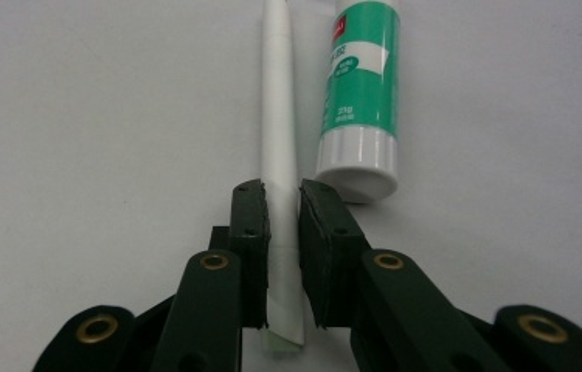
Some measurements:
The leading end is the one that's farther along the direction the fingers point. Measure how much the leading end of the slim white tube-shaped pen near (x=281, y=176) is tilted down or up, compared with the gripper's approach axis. Up by 44 degrees.
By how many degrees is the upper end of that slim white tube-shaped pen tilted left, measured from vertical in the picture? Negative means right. 2
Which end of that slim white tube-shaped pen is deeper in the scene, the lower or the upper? The upper end.
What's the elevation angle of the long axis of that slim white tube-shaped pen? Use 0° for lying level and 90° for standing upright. 2 degrees.
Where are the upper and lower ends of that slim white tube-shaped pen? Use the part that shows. (x=274, y=0) and (x=287, y=349)
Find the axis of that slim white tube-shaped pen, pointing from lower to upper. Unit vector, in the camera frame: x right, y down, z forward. x=-0.05, y=-0.88, z=0.47
